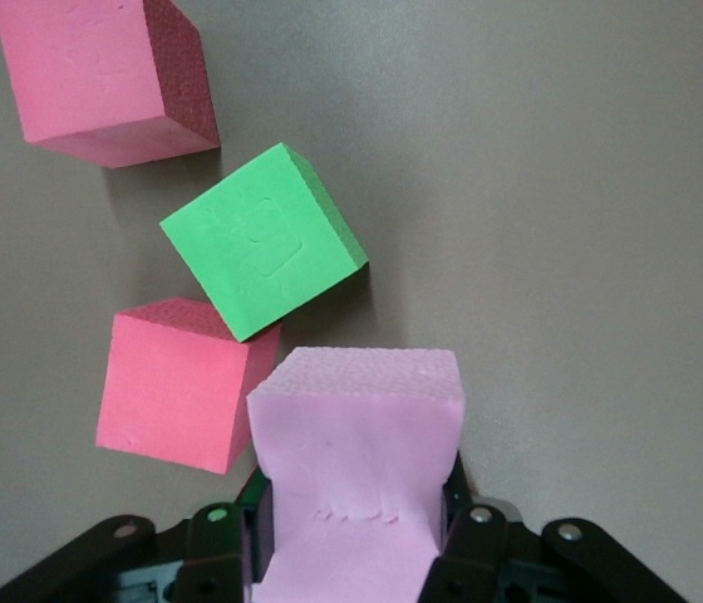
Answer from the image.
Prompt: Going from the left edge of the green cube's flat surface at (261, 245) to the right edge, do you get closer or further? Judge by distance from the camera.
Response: Closer.

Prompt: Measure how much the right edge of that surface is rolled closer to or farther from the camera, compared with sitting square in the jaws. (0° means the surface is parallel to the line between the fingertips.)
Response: 0 degrees.

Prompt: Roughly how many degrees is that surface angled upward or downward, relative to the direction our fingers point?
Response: 3 degrees down.

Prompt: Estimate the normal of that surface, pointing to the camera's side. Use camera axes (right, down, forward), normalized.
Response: (-0.09, 0.13, -0.99)

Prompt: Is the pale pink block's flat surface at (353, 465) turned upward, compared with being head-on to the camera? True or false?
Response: False.

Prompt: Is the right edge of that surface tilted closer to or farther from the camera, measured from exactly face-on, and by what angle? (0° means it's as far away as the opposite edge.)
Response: 6 degrees closer.

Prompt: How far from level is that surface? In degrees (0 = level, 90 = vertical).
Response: 2 degrees.

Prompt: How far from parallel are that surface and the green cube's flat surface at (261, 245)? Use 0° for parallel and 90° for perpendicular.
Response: 2 degrees.

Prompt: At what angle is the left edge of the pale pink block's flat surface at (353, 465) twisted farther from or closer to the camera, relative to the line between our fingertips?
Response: 1 degree farther.

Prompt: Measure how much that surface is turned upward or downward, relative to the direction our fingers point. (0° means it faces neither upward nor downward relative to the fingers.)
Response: 5 degrees down.

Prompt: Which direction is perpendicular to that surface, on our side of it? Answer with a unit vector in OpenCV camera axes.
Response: (-0.10, 0.17, -0.98)

